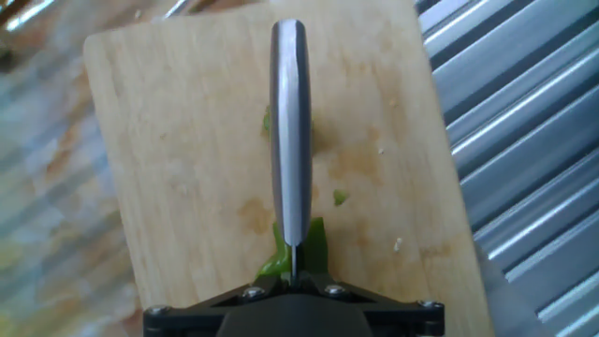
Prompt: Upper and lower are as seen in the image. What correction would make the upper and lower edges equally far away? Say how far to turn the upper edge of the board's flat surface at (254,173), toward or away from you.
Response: turn it 1° away from me

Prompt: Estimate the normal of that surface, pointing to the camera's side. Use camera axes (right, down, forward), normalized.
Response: (-0.01, 0.00, -1.00)

